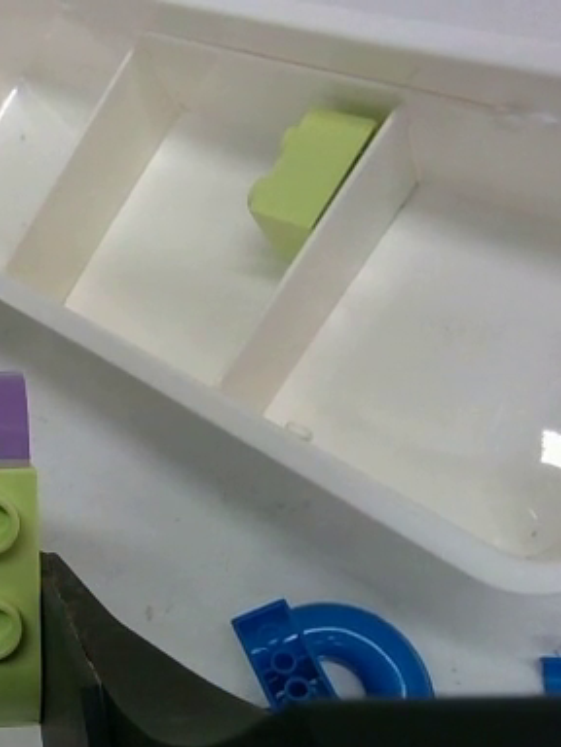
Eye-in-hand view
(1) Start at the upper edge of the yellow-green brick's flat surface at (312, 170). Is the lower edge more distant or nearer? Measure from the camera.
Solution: Nearer
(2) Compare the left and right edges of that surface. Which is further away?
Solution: The left edge
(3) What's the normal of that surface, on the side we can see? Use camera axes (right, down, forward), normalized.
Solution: [-0.30, -0.30, -0.91]
